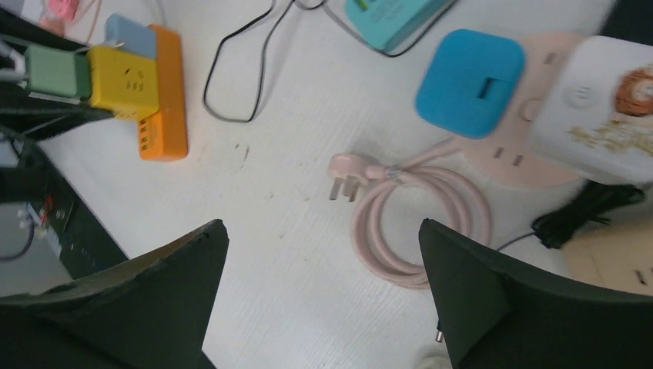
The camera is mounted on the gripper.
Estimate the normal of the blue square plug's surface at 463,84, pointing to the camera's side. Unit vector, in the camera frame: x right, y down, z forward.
x=-0.44, y=0.04, z=-0.90

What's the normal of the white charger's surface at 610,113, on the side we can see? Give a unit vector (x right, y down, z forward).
x=-0.45, y=-0.04, z=-0.89

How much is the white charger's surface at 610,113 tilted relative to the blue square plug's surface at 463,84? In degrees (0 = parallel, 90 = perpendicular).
4 degrees

